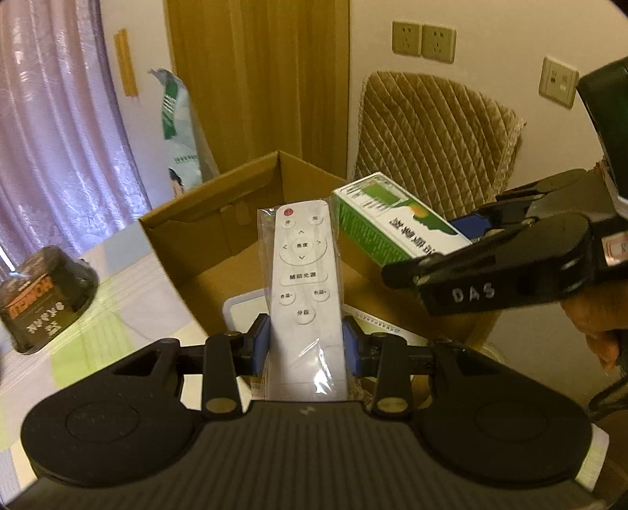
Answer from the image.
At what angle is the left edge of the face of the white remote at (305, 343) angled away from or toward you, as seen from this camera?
away by 6°
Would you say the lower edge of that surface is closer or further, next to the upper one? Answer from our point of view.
closer
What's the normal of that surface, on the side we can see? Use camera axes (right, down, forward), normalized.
x=-0.08, y=-0.57, z=-0.82
